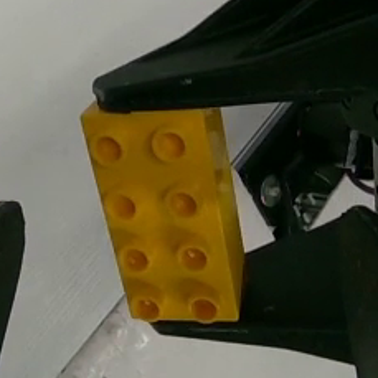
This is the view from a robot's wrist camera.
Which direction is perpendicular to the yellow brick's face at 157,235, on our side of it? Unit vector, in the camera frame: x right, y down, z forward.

x=-0.18, y=0.43, z=-0.88

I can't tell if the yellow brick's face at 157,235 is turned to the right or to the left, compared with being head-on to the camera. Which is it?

left

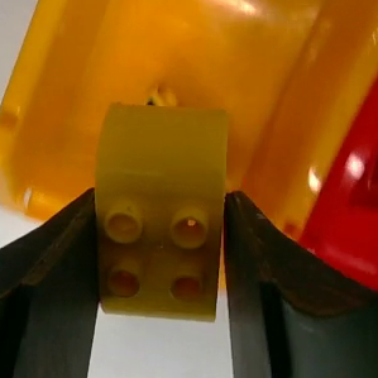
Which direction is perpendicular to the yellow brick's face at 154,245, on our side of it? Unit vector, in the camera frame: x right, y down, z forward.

x=-0.04, y=0.35, z=-0.94

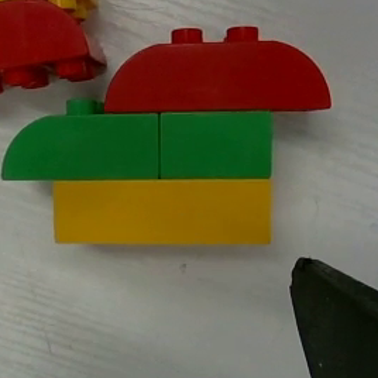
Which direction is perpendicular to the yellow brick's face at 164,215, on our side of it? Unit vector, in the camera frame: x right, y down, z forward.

x=-0.01, y=0.13, z=-0.99

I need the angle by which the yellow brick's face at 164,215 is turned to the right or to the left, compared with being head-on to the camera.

left by 3°

